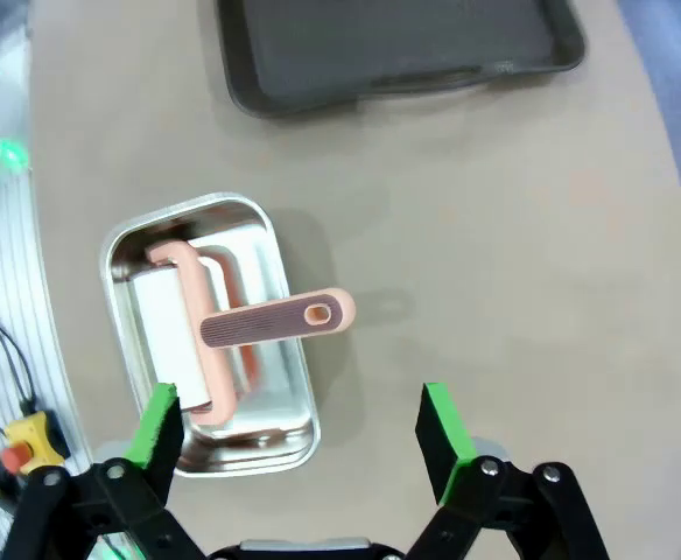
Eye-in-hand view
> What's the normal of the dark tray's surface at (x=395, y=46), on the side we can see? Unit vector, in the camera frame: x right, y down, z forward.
x=-0.08, y=0.04, z=-1.00
